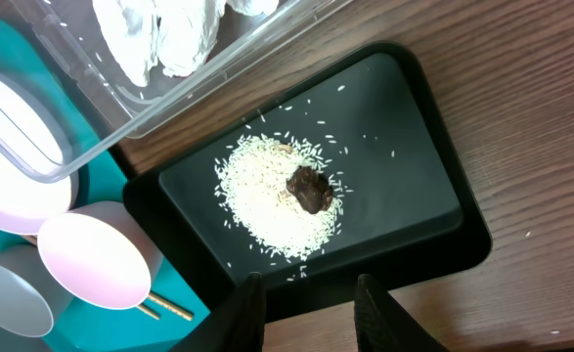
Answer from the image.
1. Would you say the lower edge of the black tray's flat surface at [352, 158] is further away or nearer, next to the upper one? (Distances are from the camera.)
further away
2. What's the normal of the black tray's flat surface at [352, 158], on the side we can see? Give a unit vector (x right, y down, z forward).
[-0.23, 0.42, -0.88]
